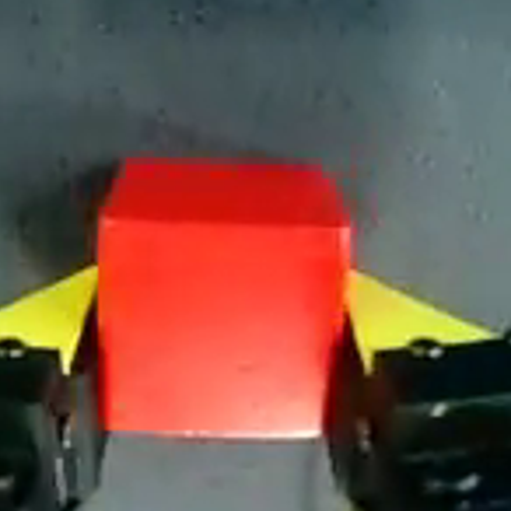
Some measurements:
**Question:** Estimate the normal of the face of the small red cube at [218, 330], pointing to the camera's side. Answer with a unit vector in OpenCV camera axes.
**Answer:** x=0.04, y=0.34, z=-0.94

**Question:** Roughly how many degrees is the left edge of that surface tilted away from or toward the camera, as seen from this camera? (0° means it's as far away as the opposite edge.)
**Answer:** 0 degrees

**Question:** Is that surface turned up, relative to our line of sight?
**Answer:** no

